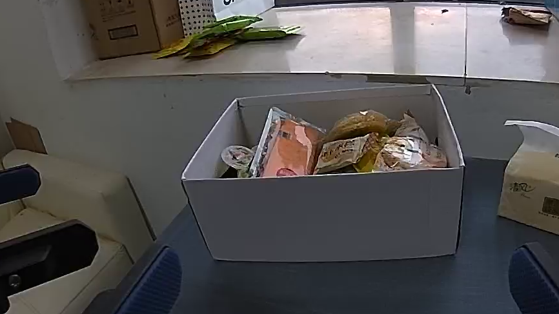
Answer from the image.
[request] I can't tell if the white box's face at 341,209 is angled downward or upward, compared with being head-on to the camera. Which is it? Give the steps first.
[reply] Normal (right, down, forward): (-0.19, 0.53, -0.82)
Result: Downward.
